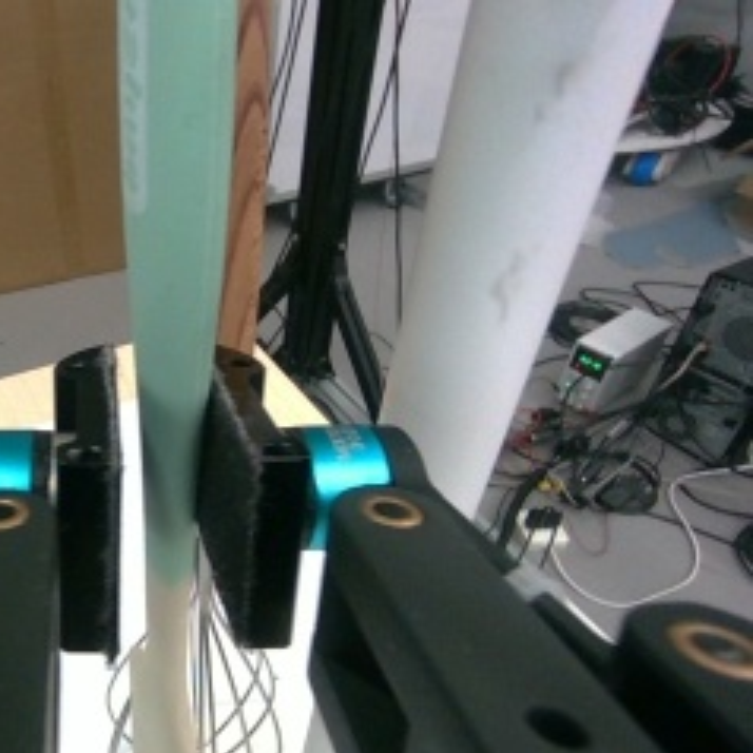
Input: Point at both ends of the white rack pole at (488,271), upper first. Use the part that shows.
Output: (570,0) and (419,499)
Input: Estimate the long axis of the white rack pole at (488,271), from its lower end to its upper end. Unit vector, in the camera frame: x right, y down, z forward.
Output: (0.15, -0.78, -0.61)
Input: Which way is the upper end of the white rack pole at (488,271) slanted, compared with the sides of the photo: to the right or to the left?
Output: right
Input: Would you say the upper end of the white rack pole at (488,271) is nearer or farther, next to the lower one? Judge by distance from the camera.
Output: nearer
